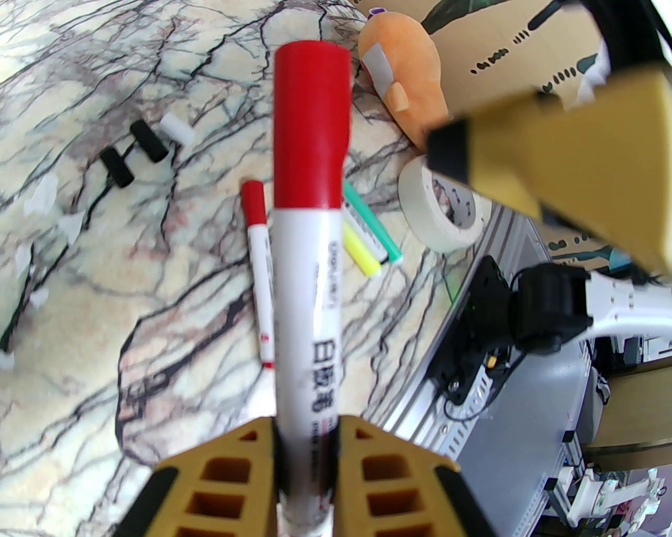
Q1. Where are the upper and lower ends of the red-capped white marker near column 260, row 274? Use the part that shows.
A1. column 255, row 179 and column 269, row 368

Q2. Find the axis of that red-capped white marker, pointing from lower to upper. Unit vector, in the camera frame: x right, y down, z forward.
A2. x=-0.10, y=-0.99, z=0.11

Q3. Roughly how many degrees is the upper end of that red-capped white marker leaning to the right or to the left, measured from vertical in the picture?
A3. 4 degrees to the left.

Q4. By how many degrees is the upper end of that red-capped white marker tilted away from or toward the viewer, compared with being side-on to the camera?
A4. 7 degrees away from the viewer.

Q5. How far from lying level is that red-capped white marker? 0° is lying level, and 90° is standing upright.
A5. 4 degrees.

